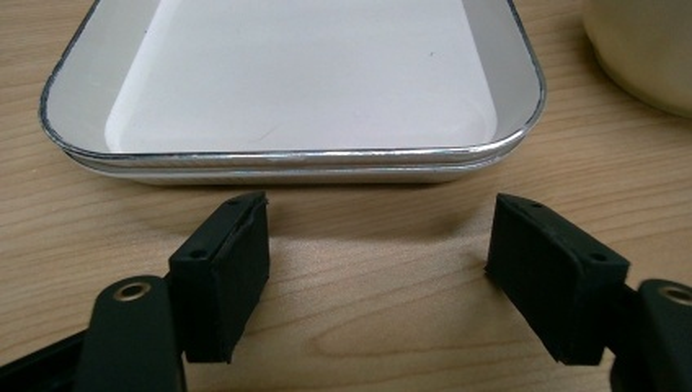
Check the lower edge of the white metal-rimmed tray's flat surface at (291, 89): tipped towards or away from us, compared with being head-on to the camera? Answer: towards
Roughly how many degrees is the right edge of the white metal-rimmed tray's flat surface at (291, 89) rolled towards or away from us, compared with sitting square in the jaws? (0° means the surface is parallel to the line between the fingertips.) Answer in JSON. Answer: {"direction": "towards", "degrees": 1}
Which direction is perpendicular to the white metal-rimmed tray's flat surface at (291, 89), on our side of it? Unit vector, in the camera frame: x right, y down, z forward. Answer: [-0.01, -0.48, -0.88]
